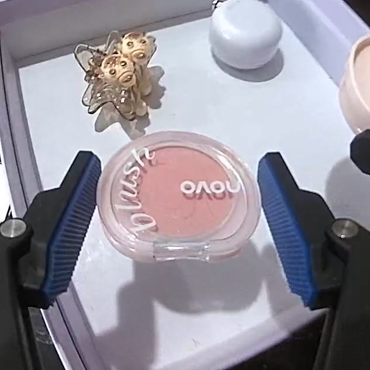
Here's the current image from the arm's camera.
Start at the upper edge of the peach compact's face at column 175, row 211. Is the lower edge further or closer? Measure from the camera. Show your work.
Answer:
Normal (right, down, forward): (0.13, -0.43, -0.89)
Result: Closer.
